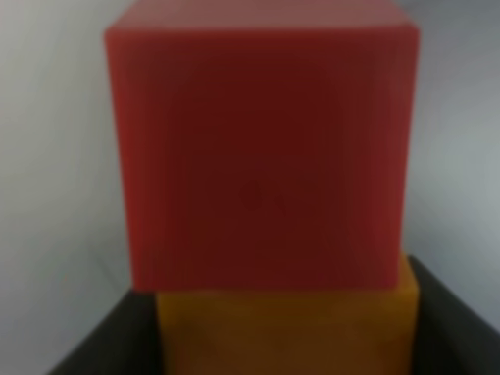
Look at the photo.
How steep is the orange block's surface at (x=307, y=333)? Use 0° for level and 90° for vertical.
4°
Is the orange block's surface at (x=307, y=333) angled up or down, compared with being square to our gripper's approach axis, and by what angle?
up by 1°
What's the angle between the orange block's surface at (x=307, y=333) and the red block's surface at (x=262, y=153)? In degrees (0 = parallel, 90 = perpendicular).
2°
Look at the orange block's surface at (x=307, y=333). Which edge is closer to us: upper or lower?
the upper edge
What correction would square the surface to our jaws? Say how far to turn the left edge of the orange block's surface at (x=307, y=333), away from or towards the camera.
turn it away from the camera by 1°
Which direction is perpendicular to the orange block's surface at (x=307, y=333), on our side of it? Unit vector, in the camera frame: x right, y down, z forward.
[0.02, 0.43, -0.90]
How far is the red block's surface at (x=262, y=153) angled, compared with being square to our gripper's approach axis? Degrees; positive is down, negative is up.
1
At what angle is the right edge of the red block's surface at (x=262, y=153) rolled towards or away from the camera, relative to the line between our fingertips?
away from the camera by 1°
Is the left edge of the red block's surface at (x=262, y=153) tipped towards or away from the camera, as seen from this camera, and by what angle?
towards the camera by 2°
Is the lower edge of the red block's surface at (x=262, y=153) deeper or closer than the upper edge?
deeper
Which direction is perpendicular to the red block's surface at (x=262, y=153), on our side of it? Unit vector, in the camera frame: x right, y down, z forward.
[0.01, 0.46, -0.89]
